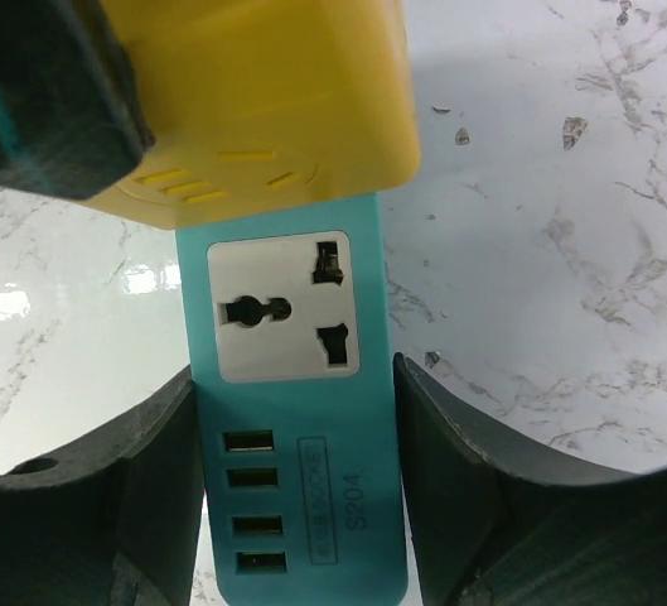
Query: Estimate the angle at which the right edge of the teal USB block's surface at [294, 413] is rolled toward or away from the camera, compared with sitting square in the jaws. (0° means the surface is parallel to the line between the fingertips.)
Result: 5° toward
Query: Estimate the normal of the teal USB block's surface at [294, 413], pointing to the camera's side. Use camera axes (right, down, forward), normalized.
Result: x=-0.04, y=0.00, z=-1.00
